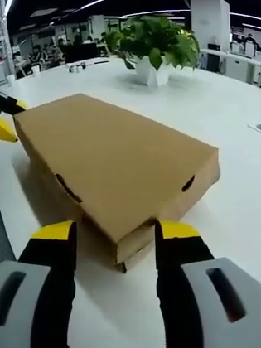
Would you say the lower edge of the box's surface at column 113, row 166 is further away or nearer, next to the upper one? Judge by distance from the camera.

nearer

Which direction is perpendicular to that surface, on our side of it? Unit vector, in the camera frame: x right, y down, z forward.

x=0.00, y=-0.71, z=-0.70

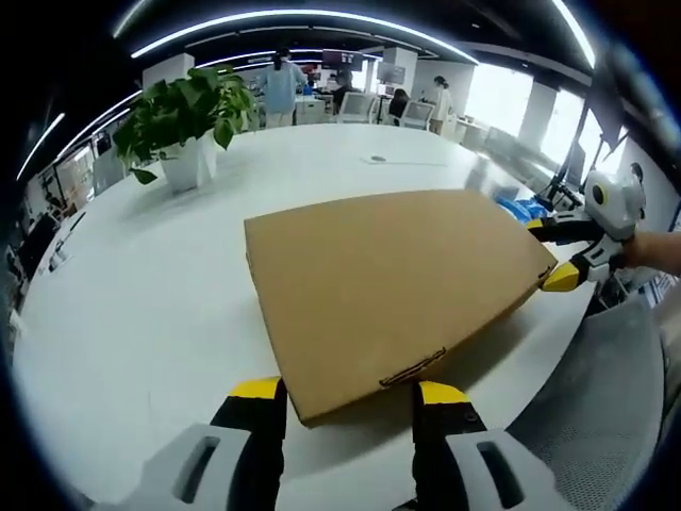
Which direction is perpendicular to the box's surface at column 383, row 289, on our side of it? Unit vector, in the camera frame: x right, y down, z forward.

x=0.08, y=-0.70, z=-0.71

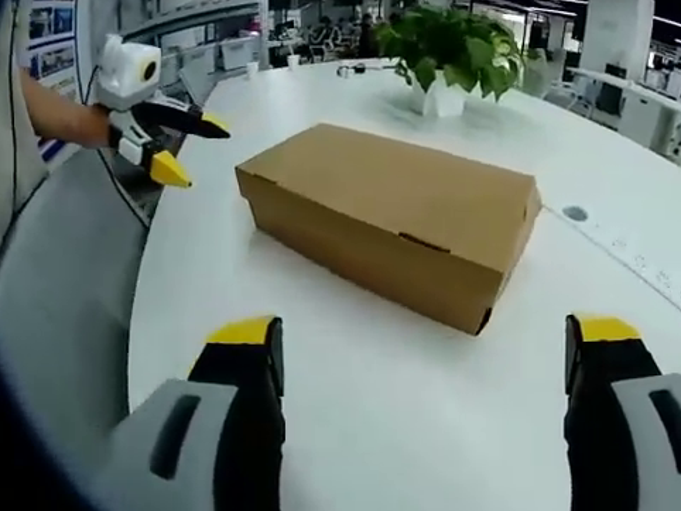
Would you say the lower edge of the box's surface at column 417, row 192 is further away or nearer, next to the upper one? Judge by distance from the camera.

nearer

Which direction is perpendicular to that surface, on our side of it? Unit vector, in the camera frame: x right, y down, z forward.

x=-0.12, y=-0.71, z=-0.69

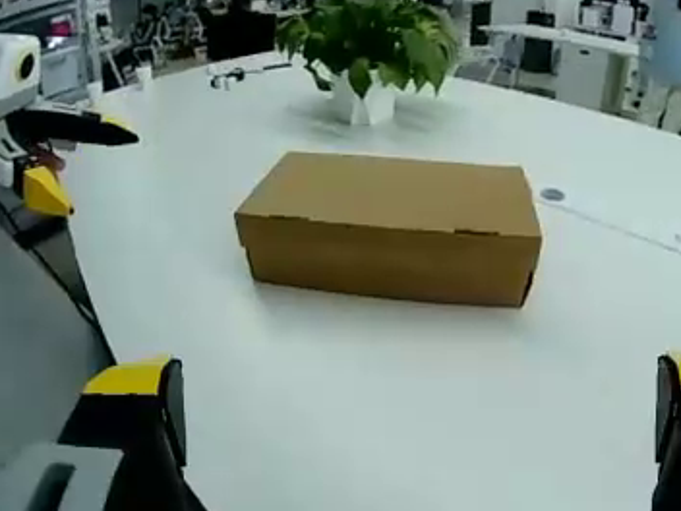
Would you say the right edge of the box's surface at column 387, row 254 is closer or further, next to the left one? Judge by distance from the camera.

closer

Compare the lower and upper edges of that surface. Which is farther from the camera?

the lower edge

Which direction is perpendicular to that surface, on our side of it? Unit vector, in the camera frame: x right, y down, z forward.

x=-0.25, y=0.63, z=-0.74

